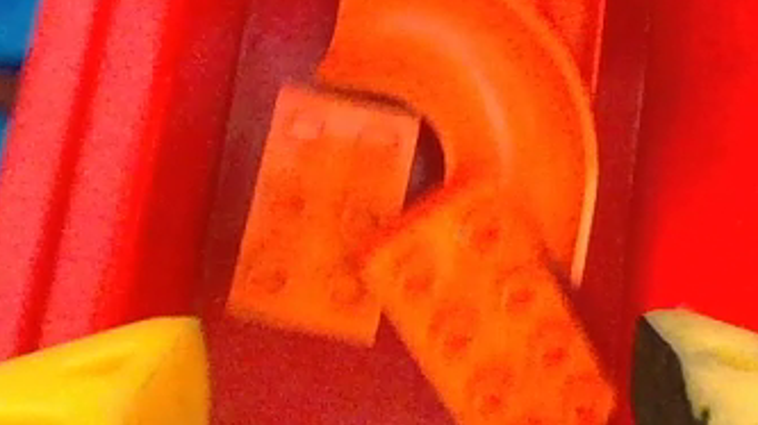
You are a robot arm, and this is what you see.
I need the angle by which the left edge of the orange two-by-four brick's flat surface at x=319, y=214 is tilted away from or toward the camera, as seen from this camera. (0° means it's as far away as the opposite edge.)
Away from the camera by 5 deg
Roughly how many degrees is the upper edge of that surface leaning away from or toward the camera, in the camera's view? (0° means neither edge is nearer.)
Toward the camera by 3 deg
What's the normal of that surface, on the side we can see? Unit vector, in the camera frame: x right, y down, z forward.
[-0.01, 0.05, -1.00]
